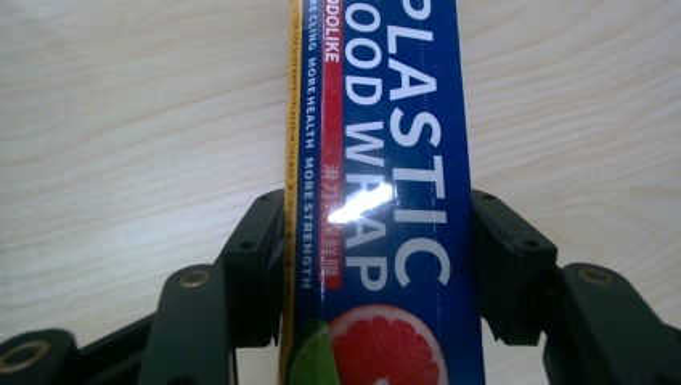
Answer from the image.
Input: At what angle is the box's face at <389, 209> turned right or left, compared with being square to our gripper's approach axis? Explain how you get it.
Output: Normal (right, down, forward): [0.16, -0.26, -0.95]
Fingers: [0.00, -0.30, 0.95]
Result: 11 degrees right
